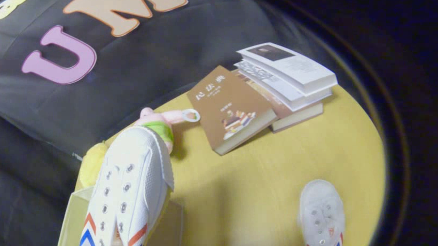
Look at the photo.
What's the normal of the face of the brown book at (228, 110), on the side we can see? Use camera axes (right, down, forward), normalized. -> [-0.59, -0.49, -0.64]
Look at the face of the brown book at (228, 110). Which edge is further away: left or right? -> Left.
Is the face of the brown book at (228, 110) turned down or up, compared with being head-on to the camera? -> Up.
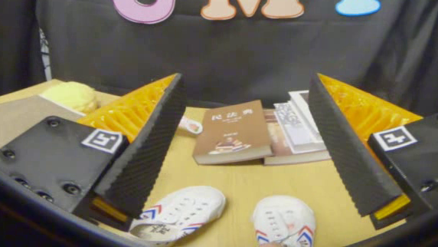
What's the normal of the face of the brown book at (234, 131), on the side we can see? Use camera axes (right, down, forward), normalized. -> [-0.31, -0.80, -0.51]
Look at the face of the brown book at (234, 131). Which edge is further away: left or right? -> Left.
